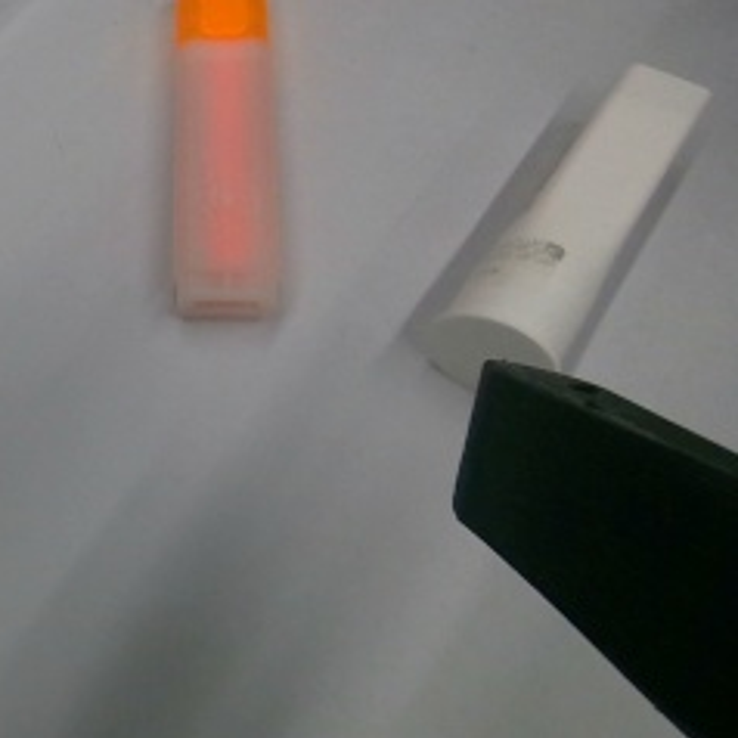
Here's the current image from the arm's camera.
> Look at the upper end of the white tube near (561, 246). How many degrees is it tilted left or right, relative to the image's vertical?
34 deg right
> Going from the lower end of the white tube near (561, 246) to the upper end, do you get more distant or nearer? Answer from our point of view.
More distant
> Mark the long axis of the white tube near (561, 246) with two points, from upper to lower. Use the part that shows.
(678, 76) and (467, 385)
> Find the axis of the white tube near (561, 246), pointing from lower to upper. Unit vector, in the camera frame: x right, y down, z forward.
x=0.49, y=-0.72, z=0.49
